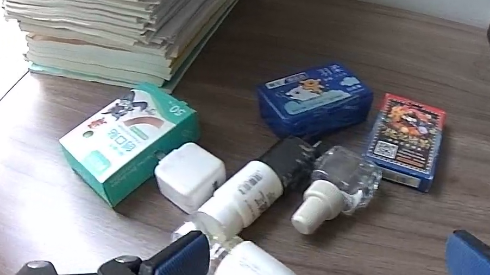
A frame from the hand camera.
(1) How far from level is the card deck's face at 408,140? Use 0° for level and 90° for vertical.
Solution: 1 degree
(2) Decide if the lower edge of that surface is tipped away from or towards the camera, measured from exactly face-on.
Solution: towards
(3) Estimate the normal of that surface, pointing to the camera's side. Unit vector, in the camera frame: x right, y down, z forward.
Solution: (-0.05, -0.71, -0.71)
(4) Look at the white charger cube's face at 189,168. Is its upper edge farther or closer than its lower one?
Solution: farther
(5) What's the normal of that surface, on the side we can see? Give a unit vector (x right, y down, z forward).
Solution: (-0.03, -0.70, -0.72)
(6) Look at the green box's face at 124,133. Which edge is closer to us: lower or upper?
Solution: lower
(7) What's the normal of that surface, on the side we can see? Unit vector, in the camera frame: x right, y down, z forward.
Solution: (-0.04, -0.70, -0.71)
